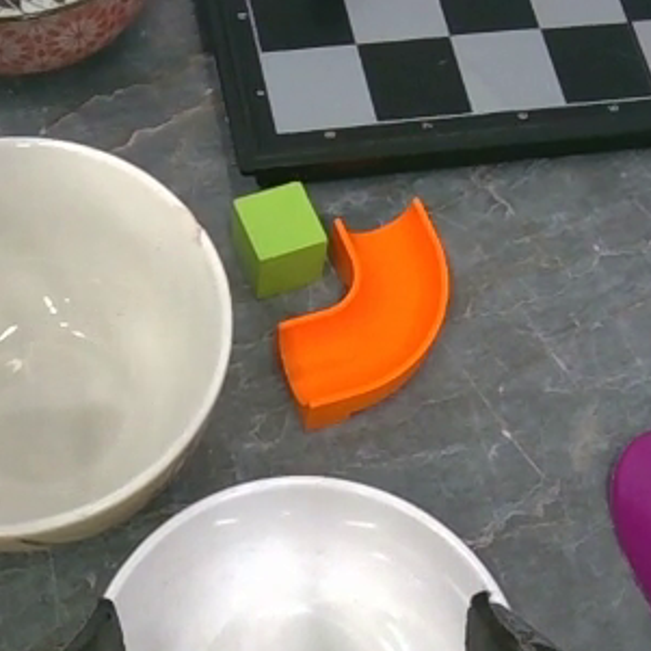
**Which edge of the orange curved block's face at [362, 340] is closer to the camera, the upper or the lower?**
The lower edge

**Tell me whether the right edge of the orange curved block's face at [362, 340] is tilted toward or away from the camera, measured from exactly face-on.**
Away from the camera

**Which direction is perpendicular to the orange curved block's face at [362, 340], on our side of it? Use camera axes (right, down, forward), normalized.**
x=0.10, y=-0.47, z=-0.88

